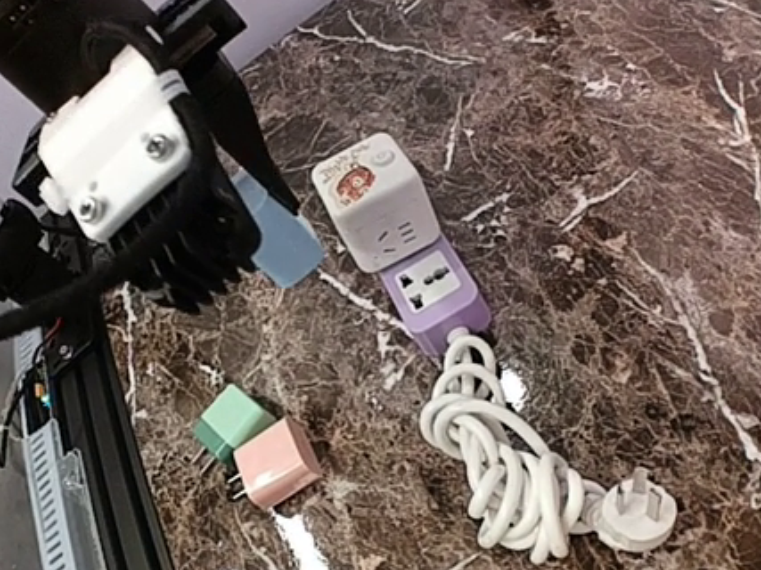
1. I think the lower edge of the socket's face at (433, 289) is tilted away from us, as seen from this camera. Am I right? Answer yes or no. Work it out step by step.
Normal (right, down, forward): [-0.41, -0.52, -0.75]
Result: no
